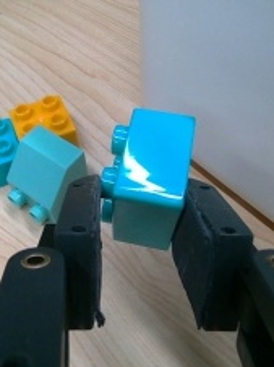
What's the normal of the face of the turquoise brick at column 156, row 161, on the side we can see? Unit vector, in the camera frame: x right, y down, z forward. [0.05, -0.46, -0.89]
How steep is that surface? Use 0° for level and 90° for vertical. 8 degrees.
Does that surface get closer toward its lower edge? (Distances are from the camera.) Yep.
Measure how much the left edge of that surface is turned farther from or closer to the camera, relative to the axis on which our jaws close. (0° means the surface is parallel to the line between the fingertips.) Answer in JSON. {"direction": "farther", "degrees": 2}
